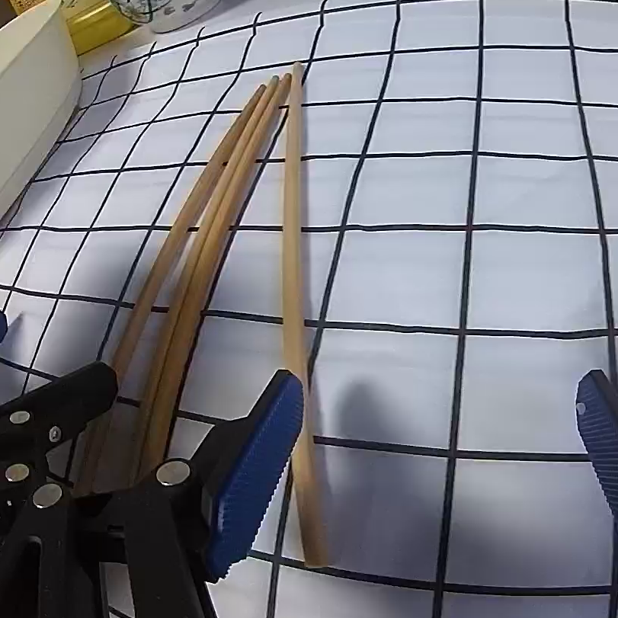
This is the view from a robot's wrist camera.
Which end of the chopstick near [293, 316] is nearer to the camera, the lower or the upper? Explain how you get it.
Ends: lower [319, 566]; upper [298, 62]
Axis, upper to lower (right, down, forward): x=0.05, y=0.87, z=-0.50
Result: lower
